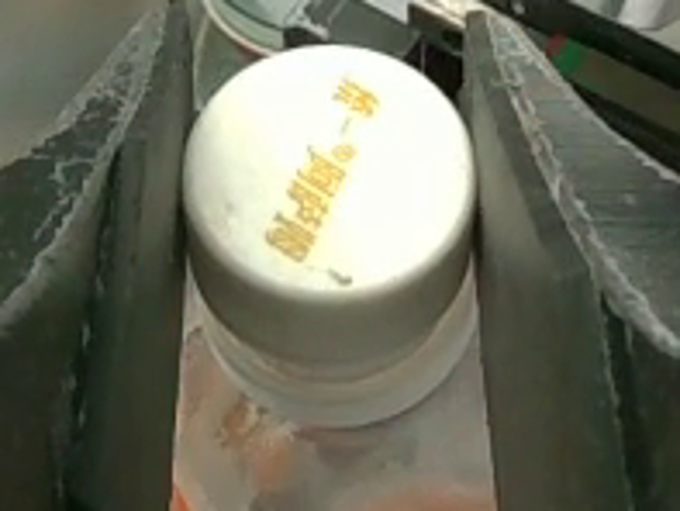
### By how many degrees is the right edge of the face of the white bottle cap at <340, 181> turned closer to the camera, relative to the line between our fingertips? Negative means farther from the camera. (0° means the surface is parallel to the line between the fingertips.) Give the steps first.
Normal (right, down, forward): [0.00, -0.43, -0.90]
Line between the fingertips: [1.00, -0.01, -0.01]
Result: -1

